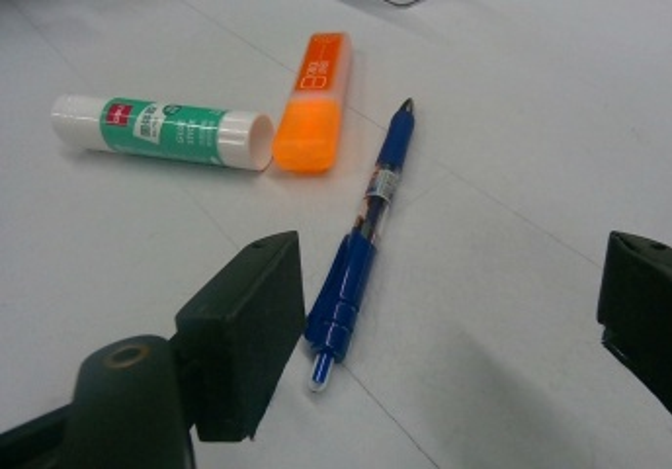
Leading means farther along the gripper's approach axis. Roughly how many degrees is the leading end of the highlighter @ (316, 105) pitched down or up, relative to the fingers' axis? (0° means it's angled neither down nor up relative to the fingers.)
up by 33°

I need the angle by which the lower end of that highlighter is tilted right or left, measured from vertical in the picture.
left by 15°

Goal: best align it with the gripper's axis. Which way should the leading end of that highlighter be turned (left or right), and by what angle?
0°

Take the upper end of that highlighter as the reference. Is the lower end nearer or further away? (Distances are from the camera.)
nearer

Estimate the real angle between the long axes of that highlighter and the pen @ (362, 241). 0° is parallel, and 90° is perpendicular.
12°

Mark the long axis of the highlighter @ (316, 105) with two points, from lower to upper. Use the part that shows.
(298, 175) and (336, 30)

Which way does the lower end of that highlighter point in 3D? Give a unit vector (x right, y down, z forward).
(-0.12, 0.77, -0.62)

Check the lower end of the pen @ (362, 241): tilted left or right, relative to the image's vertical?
left

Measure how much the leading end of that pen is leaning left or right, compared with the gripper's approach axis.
right by 14°

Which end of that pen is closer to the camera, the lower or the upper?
lower

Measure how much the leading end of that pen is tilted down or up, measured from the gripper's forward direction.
up by 34°

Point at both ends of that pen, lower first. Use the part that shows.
(310, 388) and (412, 100)

